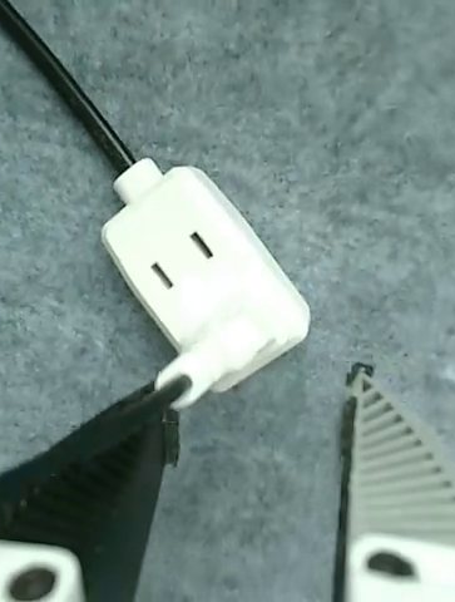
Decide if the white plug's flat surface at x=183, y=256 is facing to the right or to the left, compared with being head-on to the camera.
left
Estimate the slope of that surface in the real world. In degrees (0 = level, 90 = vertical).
12°
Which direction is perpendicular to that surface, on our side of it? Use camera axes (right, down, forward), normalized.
[-0.09, 0.04, -0.99]
